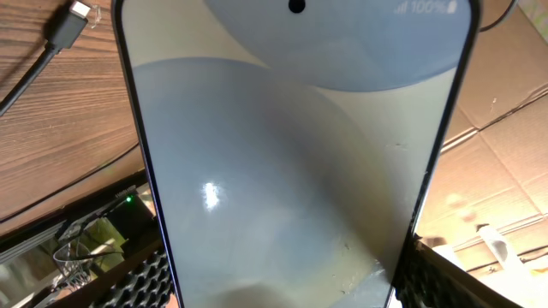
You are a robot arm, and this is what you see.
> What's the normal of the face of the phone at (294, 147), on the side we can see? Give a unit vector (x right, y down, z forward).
x=-0.04, y=0.44, z=-0.90
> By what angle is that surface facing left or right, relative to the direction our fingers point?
2 deg left.
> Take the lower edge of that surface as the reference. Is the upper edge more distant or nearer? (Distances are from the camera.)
Nearer.
